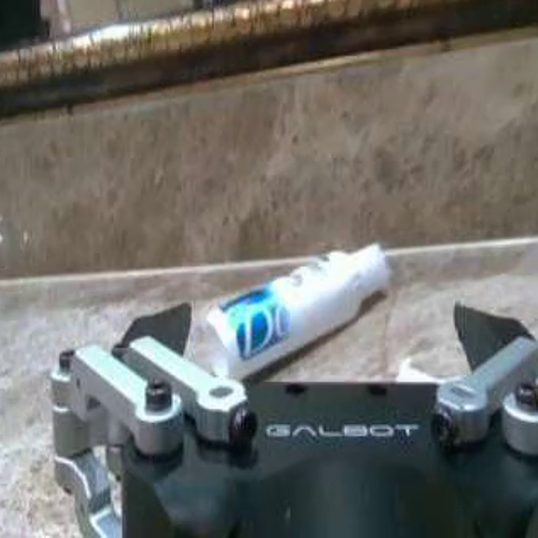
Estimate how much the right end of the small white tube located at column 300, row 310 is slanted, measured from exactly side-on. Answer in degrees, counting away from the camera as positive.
31
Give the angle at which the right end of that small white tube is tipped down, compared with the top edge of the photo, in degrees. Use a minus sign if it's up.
-28
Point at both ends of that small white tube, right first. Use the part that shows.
column 386, row 263 and column 211, row 358
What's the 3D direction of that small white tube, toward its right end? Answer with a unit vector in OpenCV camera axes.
[0.84, -0.29, 0.47]
